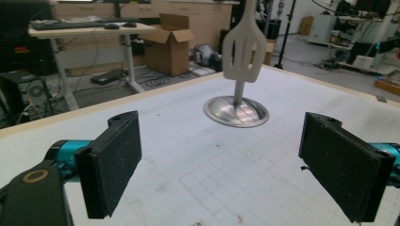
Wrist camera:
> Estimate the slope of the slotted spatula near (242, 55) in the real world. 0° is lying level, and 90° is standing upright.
89 degrees
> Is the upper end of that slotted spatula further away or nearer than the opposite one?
nearer
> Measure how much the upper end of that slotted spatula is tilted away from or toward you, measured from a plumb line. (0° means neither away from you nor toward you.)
0 degrees
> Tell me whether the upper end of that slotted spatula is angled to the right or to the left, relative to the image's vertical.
to the right
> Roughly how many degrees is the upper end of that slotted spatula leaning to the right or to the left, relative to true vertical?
to the left by 1 degree
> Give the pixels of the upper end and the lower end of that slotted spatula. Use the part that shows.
(250, 0) and (236, 104)
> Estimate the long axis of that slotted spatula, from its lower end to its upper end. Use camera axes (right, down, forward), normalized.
(0.04, -0.86, -0.51)
